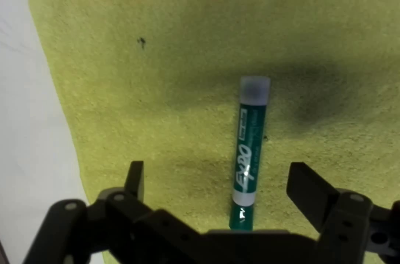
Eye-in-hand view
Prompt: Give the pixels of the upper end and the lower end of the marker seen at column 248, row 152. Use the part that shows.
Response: column 256, row 76 and column 240, row 230

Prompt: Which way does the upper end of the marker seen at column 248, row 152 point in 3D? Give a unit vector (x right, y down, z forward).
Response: (0.04, -0.95, -0.31)

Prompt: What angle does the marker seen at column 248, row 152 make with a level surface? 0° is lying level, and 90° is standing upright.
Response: 1°

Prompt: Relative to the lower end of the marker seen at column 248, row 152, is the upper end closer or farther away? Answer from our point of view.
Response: closer

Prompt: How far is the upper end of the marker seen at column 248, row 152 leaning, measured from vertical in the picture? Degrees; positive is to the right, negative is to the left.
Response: 6

